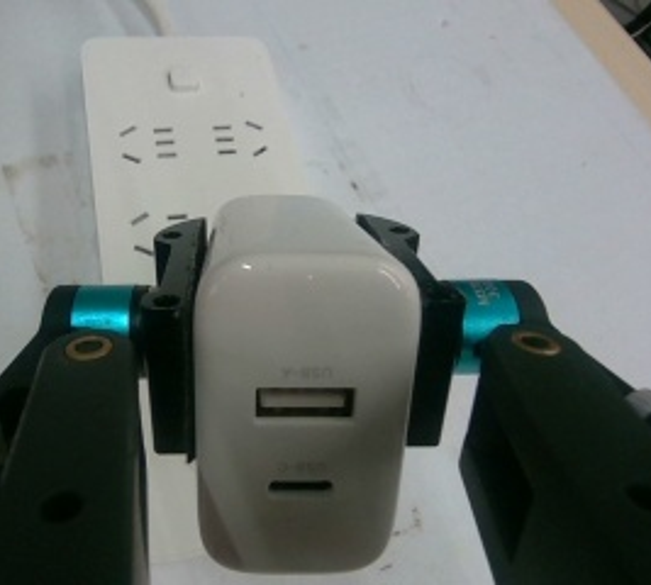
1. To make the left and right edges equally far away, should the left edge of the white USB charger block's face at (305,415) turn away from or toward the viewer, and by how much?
Turn it away from the viewer by 7°
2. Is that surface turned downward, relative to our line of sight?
Yes
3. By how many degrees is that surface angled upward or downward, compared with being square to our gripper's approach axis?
Up by 1°
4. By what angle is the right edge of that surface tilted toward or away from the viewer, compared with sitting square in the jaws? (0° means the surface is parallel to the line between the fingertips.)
Toward by 1°
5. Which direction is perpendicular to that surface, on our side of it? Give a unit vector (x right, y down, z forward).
(0.15, 0.29, -0.95)
